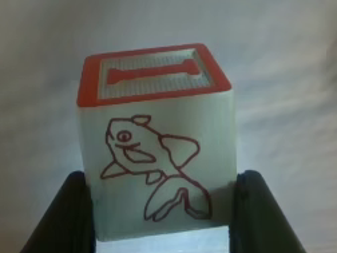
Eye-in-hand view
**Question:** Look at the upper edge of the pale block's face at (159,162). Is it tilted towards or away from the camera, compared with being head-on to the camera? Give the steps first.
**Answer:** Normal (right, down, forward): [0.07, 0.39, -0.92]
Result: towards

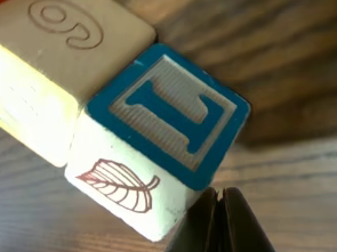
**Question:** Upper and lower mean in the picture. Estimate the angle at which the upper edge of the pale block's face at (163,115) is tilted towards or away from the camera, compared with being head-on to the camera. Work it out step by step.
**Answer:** Normal (right, down, forward): [0.26, -0.45, -0.85]
Result: 29 degrees away

